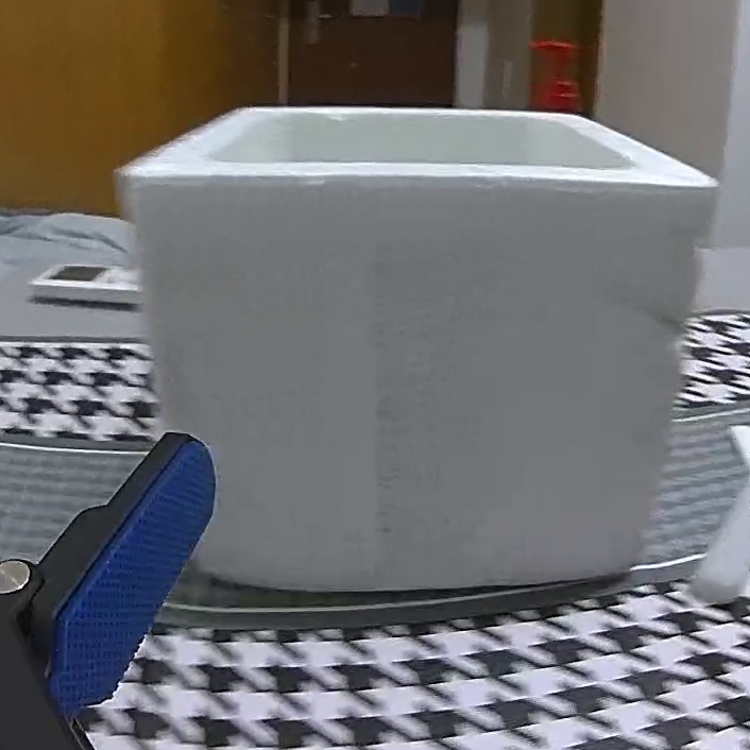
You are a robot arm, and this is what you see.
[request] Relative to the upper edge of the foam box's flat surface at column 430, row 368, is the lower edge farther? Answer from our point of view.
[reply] Yes.
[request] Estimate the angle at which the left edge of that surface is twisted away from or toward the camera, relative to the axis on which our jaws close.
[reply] 8° toward.
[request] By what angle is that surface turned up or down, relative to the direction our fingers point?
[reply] 3° down.
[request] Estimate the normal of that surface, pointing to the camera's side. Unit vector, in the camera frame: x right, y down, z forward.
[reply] [0.00, 0.49, -0.87]
